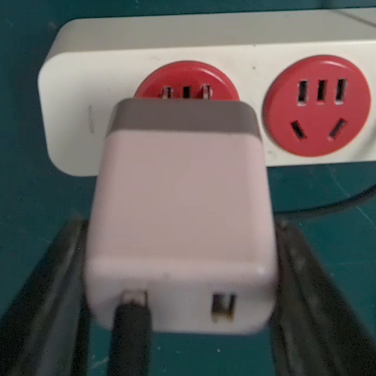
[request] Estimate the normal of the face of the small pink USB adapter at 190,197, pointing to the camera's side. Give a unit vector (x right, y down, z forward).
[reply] (0.04, -0.51, -0.86)
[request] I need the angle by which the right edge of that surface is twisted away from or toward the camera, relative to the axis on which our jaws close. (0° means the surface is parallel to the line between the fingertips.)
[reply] 2° away from the camera.
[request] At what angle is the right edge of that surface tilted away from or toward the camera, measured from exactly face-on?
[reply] 3° away from the camera.
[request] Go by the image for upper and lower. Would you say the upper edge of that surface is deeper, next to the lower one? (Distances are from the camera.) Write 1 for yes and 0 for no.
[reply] 1
